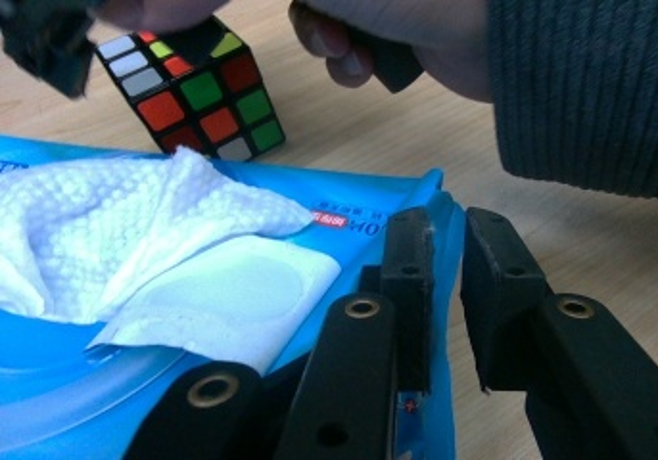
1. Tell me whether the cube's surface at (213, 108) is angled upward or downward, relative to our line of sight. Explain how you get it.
Normal (right, down, forward): x=0.51, y=0.61, z=-0.61
Result: downward
